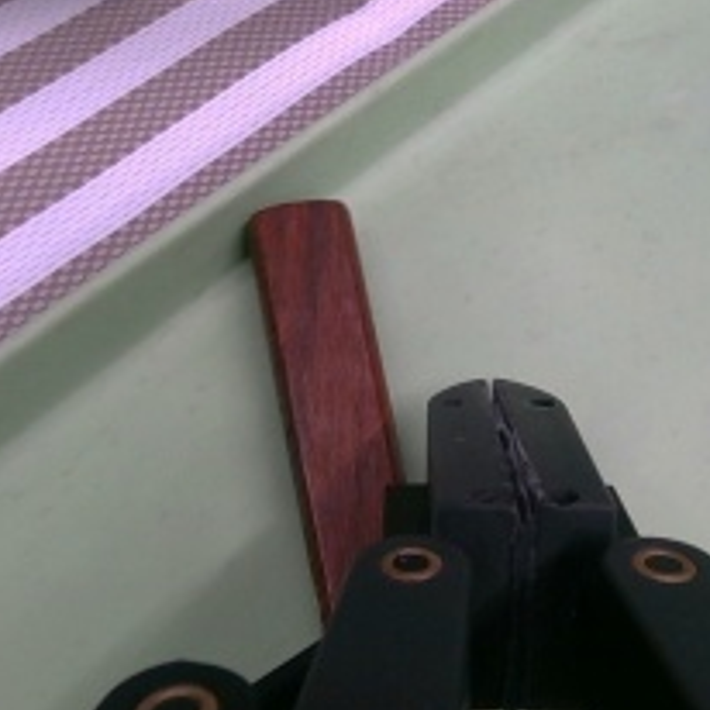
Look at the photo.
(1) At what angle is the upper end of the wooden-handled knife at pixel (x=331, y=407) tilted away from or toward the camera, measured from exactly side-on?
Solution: 20° away from the camera.
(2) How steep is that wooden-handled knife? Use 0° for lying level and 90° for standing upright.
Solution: 5°.
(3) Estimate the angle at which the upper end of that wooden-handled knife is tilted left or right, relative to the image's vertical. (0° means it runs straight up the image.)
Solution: 7° left.
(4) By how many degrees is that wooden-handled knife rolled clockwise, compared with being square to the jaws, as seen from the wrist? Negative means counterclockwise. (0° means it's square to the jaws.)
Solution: -11
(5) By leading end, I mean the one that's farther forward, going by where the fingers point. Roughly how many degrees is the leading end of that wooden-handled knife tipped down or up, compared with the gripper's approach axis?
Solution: 54° up.
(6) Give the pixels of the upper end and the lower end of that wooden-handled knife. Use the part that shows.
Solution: (x=307, y=201) and (x=355, y=613)
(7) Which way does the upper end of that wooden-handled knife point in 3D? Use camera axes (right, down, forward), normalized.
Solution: x=-0.12, y=-0.92, z=0.38
